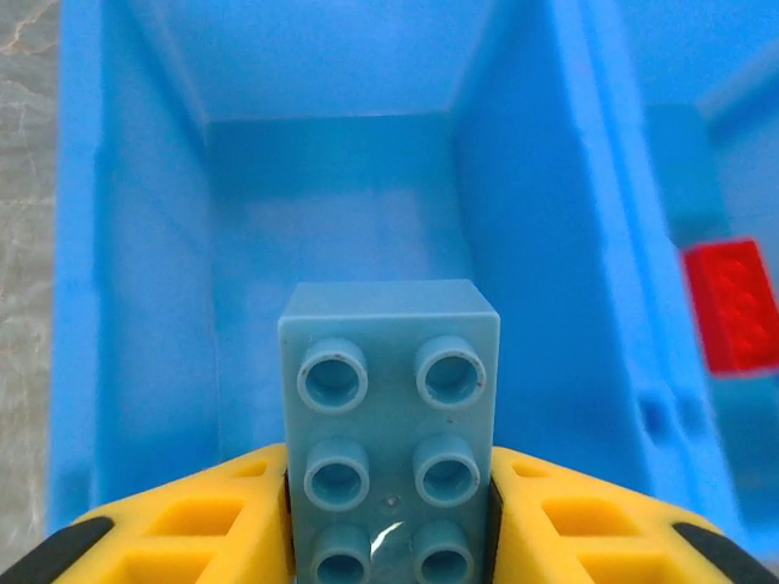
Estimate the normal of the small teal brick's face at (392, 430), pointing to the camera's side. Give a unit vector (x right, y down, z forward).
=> x=0.06, y=0.19, z=-0.98
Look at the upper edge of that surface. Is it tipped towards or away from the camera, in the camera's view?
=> towards
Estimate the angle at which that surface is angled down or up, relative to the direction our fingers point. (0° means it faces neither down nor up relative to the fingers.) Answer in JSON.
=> {"direction": "up", "degrees": 14}
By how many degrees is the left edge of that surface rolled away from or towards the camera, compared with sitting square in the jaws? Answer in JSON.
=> {"direction": "towards", "degrees": 4}
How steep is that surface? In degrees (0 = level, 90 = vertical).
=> 23°
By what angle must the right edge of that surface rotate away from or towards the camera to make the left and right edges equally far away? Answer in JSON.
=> {"turn": "towards", "degrees": 4}
